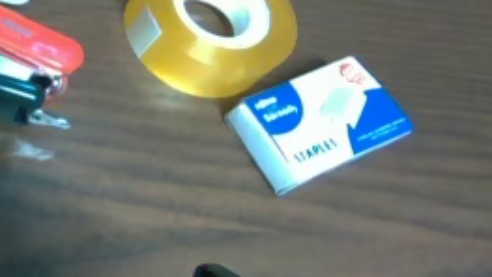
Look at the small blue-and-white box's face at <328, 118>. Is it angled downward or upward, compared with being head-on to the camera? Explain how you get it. Normal (right, down, forward): x=0.51, y=-0.39, z=-0.77
Result: upward
